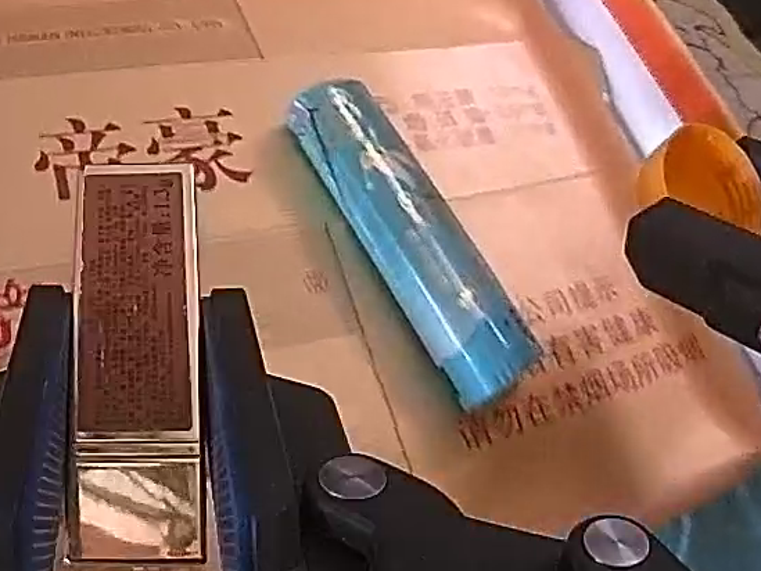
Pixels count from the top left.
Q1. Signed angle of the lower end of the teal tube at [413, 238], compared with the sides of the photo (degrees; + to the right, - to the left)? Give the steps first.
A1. Ends: lower [511, 393]; upper [310, 85]
Result: 33

